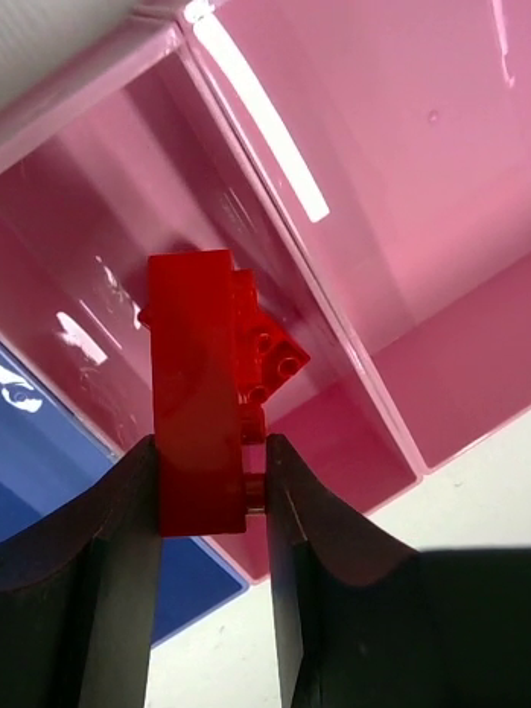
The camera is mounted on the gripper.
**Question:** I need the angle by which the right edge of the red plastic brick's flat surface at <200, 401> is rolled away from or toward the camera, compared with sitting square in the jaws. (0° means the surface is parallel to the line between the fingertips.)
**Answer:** 3° toward.

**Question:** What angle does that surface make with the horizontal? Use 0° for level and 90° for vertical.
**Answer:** 43°.

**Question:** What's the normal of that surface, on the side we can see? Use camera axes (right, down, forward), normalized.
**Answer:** [-0.02, -0.12, -0.99]

